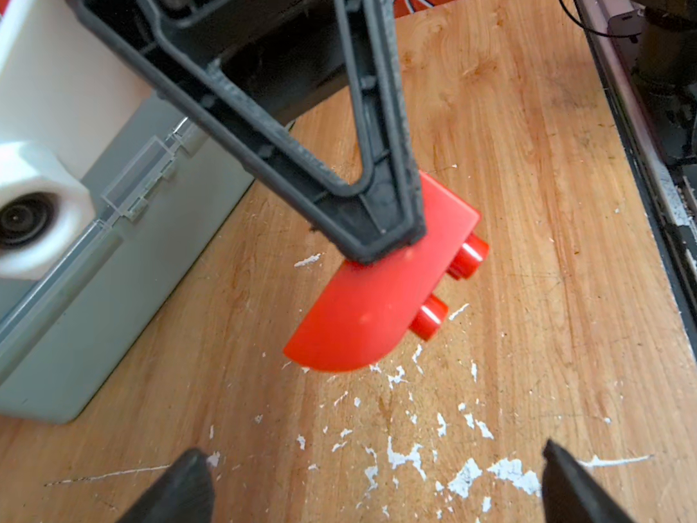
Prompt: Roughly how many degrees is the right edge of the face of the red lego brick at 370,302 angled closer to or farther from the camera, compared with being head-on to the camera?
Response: 16° closer to the camera.

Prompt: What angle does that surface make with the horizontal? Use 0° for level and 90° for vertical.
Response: 29°.

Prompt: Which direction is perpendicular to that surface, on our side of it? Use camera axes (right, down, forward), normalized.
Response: x=-0.33, y=-0.05, z=-0.94

